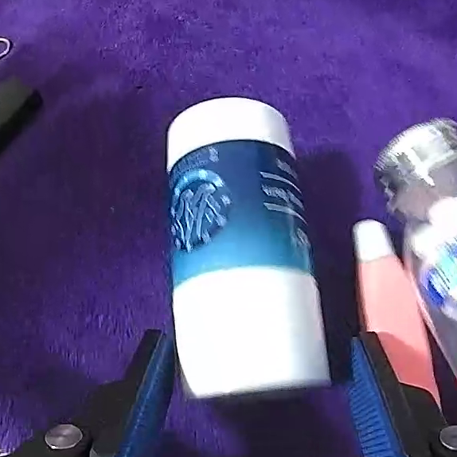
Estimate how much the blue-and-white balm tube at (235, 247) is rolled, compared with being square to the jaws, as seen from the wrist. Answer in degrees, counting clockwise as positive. -8
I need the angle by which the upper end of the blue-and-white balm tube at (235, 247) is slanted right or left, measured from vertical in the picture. 6° left.
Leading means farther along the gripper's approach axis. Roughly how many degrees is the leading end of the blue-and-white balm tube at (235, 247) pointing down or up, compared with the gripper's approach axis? 51° up.
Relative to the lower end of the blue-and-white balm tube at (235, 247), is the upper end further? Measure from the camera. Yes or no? Yes.
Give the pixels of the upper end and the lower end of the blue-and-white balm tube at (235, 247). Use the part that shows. (221, 98) and (251, 396)
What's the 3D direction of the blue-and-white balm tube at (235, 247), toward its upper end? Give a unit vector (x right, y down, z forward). x=-0.09, y=-0.91, z=0.40
